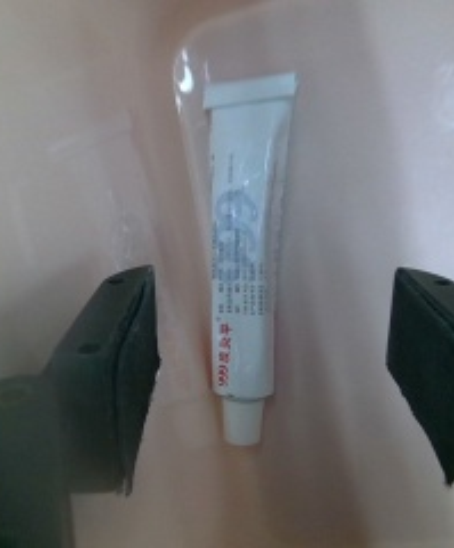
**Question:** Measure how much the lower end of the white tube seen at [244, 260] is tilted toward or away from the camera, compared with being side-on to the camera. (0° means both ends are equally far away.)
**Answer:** Toward the camera by 3 degrees.

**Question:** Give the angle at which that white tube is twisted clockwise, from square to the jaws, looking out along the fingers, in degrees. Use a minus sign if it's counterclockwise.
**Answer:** 0

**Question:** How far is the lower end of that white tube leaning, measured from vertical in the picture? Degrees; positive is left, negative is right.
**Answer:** 0

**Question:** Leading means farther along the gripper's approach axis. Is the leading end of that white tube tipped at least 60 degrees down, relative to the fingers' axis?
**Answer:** No.

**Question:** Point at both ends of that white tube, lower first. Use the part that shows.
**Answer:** [244, 444] and [245, 73]

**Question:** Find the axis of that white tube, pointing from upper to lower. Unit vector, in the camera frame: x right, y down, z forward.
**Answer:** [0.00, 1.00, -0.02]

